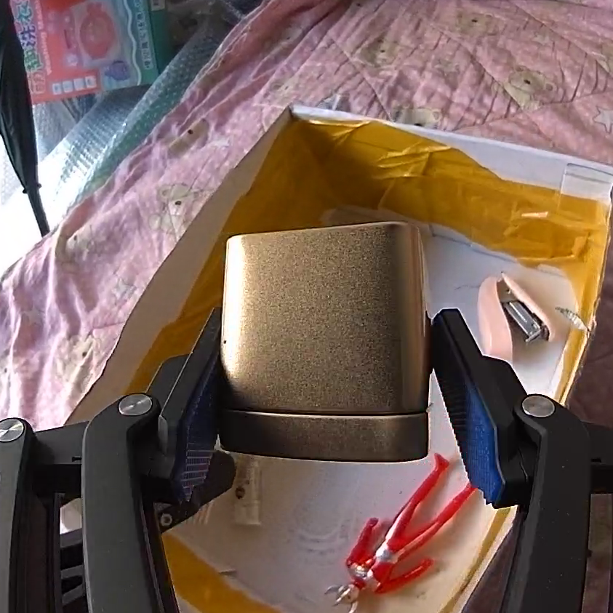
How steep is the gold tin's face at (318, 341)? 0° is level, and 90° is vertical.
17°
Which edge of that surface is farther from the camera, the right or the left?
the left edge
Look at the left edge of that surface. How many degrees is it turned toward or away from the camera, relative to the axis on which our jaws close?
16° away from the camera
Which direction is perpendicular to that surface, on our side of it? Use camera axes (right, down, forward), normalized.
(-0.33, -0.10, -0.94)
